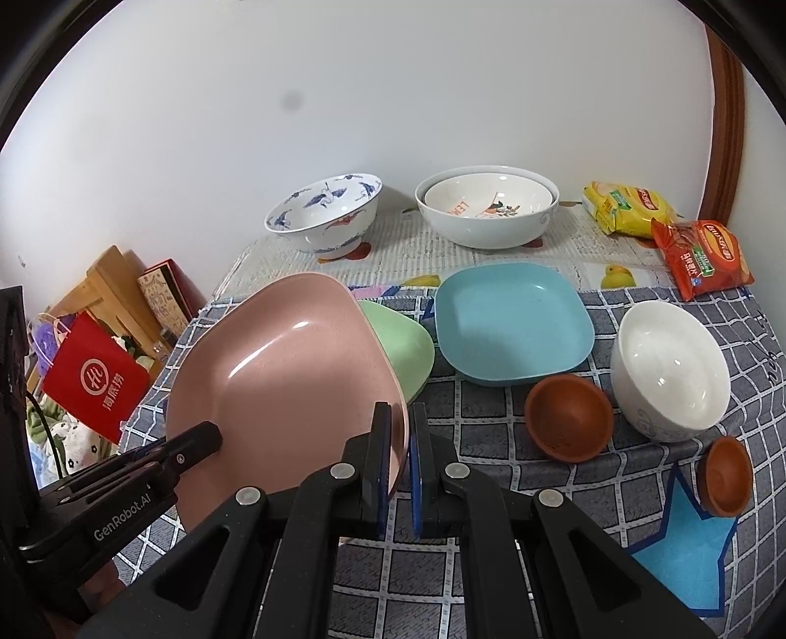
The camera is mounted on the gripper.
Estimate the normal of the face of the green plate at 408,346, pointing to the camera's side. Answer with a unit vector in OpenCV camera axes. (-0.29, -0.65, -0.71)
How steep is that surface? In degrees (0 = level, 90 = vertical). 6 deg
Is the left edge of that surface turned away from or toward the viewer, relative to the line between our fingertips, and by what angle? 16 deg away
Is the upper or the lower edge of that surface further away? Upper
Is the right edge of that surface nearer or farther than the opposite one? Nearer
